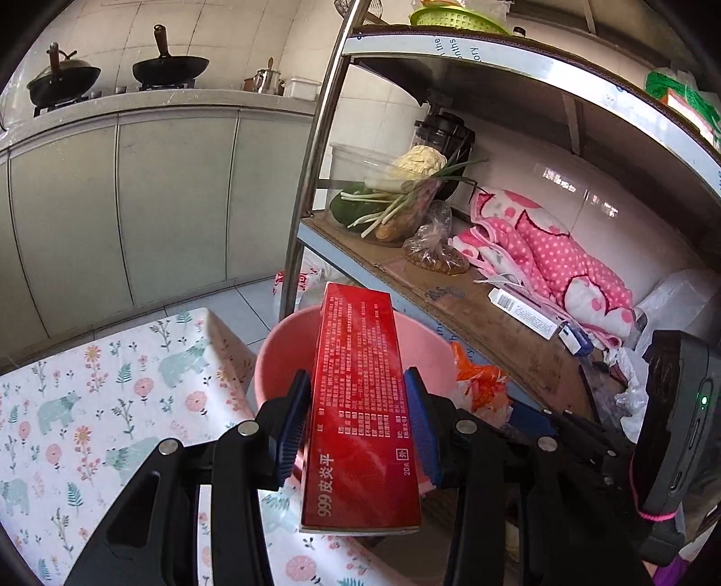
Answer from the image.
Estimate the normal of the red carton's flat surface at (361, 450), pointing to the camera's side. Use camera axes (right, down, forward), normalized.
(0.23, -0.76, -0.61)
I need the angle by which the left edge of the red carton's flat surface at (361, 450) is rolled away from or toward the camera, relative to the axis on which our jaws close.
Toward by 12 degrees
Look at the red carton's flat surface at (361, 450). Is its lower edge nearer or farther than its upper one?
Nearer
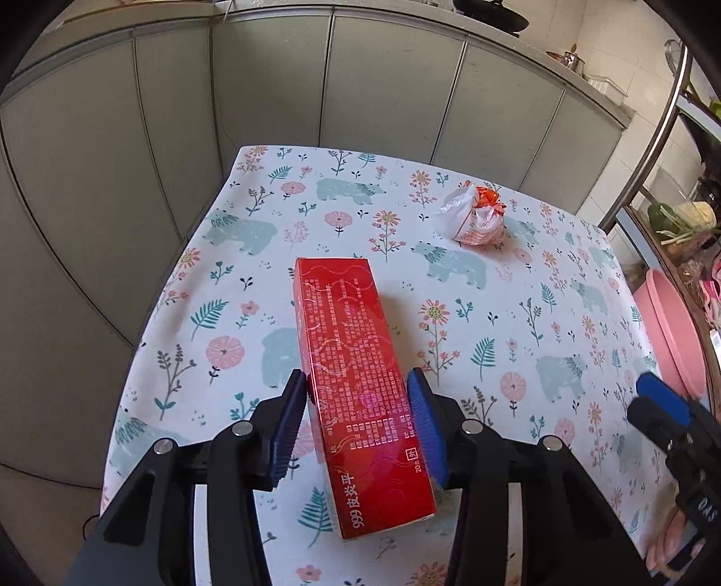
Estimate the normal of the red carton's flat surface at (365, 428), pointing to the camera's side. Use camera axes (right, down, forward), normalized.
(0.20, -0.63, -0.75)
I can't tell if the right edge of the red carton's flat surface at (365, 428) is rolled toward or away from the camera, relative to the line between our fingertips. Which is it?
Away
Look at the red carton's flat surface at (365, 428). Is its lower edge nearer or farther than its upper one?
Nearer
